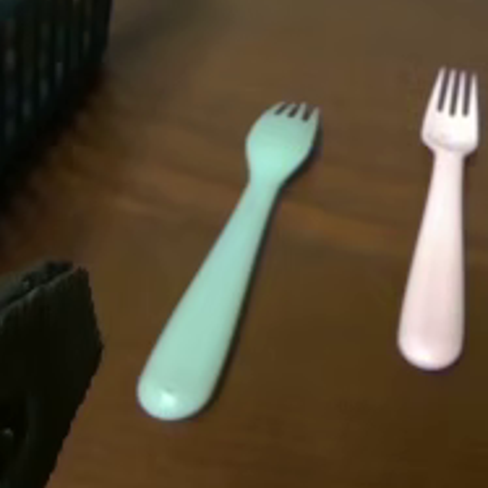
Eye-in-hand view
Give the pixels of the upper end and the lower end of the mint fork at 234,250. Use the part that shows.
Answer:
298,101 and 162,419
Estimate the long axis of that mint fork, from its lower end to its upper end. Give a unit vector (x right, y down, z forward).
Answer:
(0.28, -0.71, 0.65)
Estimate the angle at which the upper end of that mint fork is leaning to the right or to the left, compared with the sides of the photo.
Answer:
23 degrees right.
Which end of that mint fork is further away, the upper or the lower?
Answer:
Upper.
